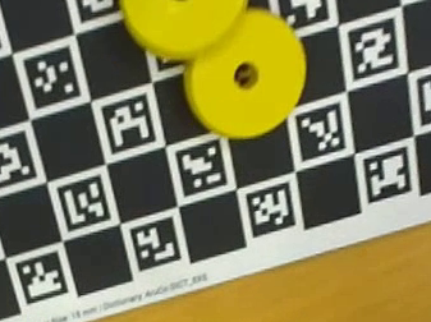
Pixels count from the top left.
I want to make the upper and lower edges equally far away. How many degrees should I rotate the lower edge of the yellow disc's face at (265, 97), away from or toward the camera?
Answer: turn it 6° toward the camera
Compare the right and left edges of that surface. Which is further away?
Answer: right
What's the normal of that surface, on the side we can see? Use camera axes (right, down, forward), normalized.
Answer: x=0.27, y=0.16, z=-0.95
